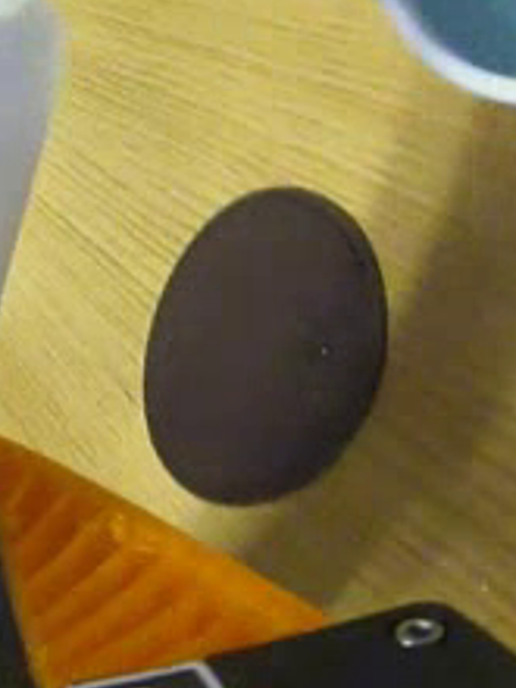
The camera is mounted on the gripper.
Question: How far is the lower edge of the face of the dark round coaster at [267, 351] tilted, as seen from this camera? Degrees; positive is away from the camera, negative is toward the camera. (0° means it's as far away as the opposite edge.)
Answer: -7

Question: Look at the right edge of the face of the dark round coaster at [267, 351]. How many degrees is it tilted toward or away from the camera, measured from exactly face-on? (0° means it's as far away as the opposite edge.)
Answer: 47° toward the camera

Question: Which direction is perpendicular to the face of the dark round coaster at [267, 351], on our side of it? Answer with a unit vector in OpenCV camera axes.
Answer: (-0.73, -0.09, -0.67)

